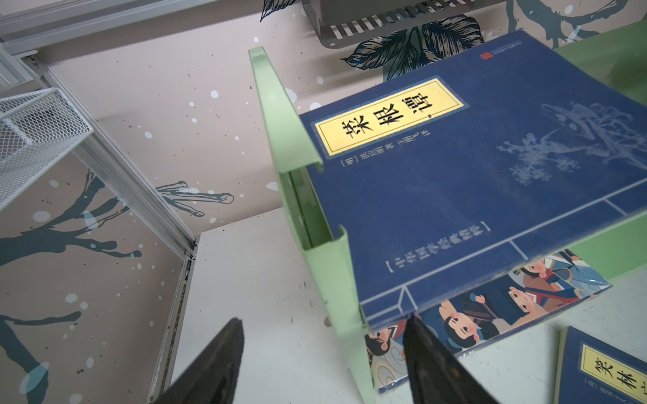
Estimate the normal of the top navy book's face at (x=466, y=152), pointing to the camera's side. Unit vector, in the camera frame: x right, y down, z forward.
[-0.13, -0.54, -0.83]
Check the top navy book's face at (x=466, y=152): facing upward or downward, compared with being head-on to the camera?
Upward
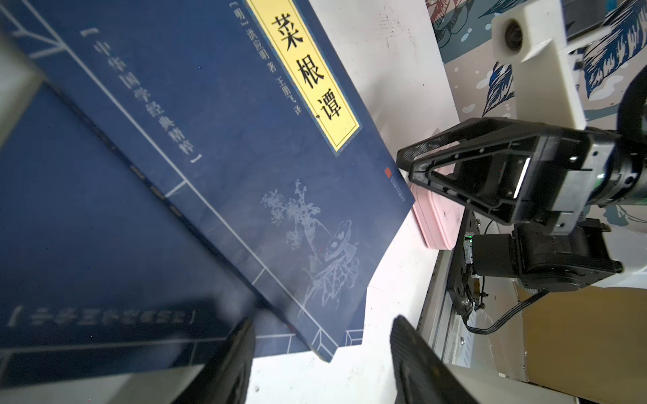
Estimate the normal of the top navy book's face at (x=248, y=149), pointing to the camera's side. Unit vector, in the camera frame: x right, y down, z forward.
[0.65, -0.08, -0.75]
